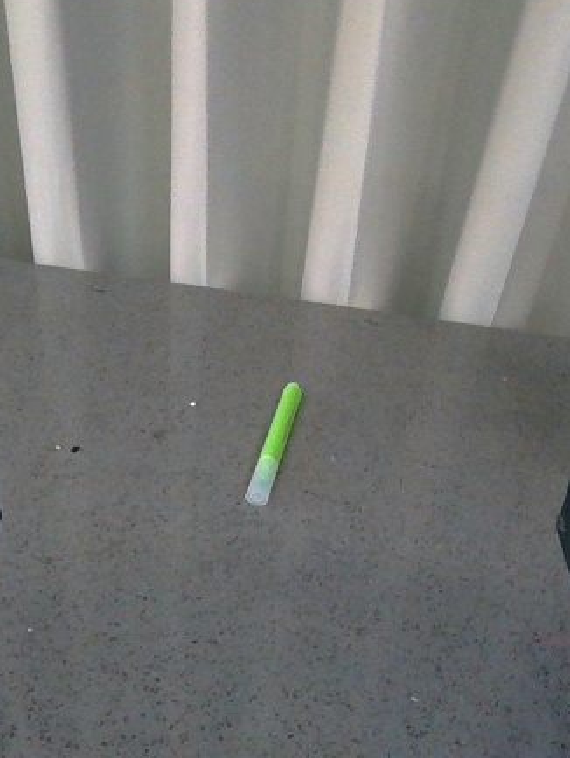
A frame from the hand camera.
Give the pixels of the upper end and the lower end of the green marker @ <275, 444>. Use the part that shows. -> <296, 383> and <253, 505>
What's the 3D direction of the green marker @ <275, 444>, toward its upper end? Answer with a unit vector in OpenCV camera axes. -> [0.21, -0.56, 0.80]
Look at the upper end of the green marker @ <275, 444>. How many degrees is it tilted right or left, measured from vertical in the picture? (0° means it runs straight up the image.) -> right by 19°
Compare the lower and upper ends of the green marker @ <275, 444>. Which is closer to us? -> the lower end
